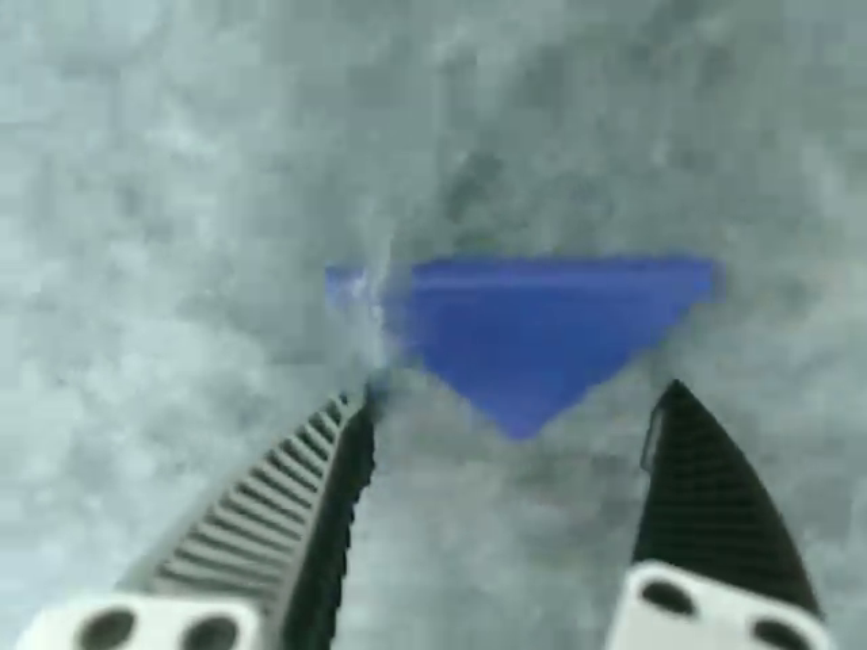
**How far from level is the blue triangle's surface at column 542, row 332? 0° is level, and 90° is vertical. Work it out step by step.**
Normal (right, down, forward): x=-0.02, y=0.51, z=-0.86
Up: x=0.03, y=0.48, z=-0.88
Result: 4 degrees

